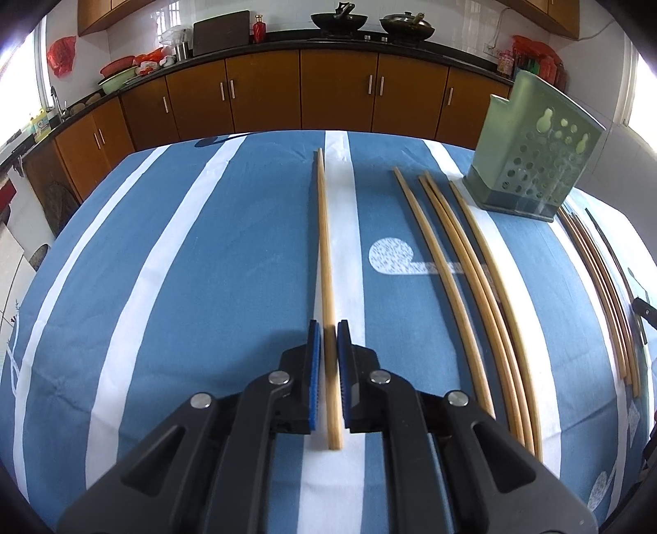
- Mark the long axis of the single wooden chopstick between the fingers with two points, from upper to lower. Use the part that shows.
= (x=319, y=148) and (x=336, y=450)
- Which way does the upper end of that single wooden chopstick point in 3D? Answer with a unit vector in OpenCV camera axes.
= x=-0.05, y=-0.77, z=0.63
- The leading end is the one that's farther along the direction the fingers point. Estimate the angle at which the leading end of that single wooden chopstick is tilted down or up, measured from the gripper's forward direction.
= 36° up
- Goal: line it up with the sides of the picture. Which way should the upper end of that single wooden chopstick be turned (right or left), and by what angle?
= turn it 3° right
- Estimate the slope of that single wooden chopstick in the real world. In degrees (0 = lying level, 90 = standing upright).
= 1°
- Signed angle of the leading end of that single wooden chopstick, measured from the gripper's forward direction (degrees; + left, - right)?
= 3
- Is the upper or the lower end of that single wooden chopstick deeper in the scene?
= upper
